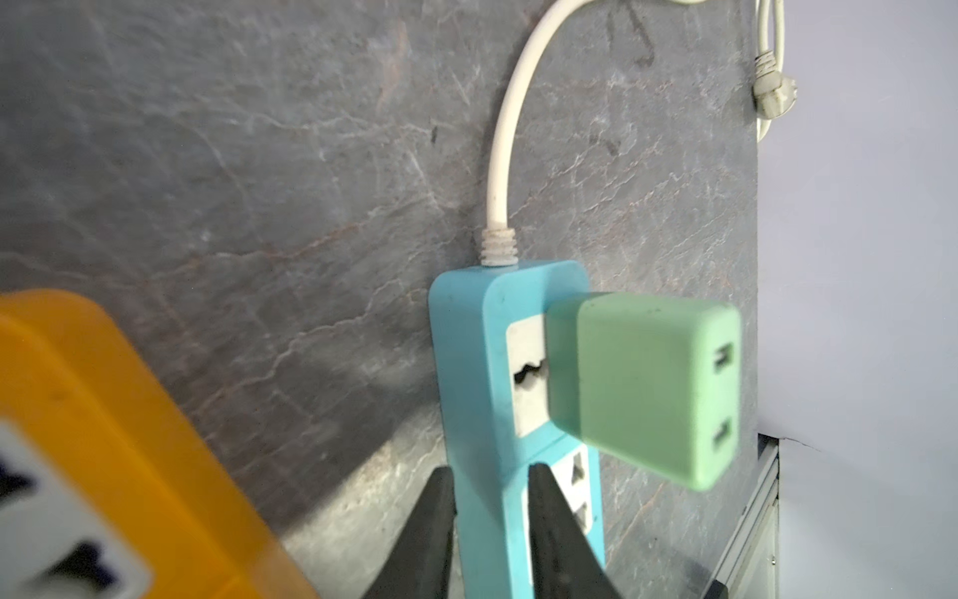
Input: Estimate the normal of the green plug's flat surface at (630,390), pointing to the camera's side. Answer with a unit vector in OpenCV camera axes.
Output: [-0.77, 0.20, -0.61]
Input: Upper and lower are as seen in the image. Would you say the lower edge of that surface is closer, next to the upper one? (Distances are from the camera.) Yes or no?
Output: No
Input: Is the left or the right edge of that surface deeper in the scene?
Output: The left edge
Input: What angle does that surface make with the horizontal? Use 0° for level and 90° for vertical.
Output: 88 degrees
